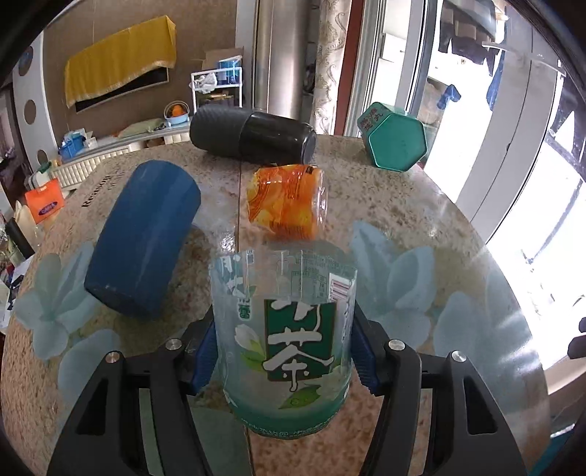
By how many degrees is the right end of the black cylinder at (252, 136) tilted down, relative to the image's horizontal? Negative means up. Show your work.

Ends: right (314, 151); left (189, 126)
Result: 11

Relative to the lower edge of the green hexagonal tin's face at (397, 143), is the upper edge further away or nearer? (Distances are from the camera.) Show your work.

Normal (right, down, forward): x=-0.06, y=0.71, z=-0.70
Result: nearer

